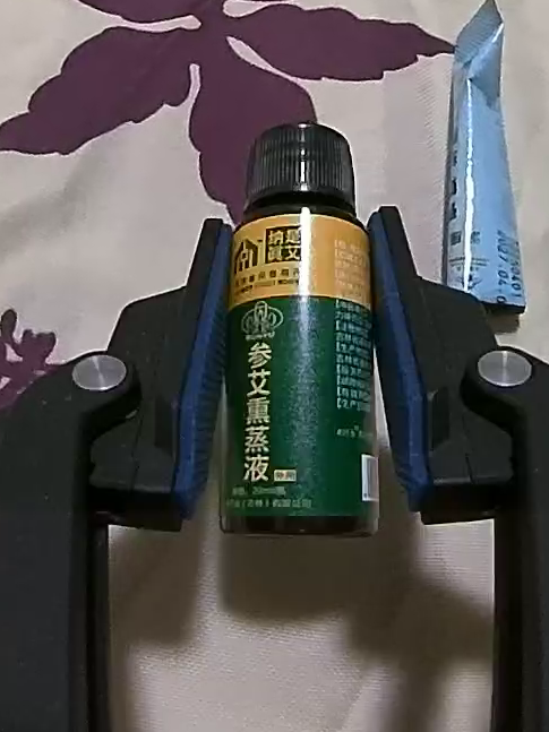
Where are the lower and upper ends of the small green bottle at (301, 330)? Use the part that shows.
(299, 534) and (302, 123)
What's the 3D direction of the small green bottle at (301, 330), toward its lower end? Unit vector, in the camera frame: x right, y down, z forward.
[-0.02, 0.98, -0.20]
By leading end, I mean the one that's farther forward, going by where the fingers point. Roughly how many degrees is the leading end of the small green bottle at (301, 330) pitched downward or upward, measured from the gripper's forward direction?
38° upward.
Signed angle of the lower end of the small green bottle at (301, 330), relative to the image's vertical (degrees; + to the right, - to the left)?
-1
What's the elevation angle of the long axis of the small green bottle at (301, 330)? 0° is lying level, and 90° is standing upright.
8°.
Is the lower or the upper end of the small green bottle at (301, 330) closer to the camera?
The lower end.
